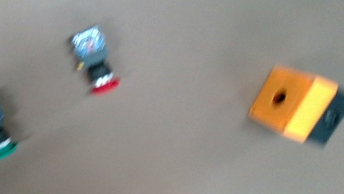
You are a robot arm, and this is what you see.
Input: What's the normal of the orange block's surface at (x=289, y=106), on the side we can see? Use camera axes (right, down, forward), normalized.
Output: [-0.83, -0.33, -0.44]
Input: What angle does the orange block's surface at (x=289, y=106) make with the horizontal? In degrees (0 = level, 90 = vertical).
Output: 90 degrees
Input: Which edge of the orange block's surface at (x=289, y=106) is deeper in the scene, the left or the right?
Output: left
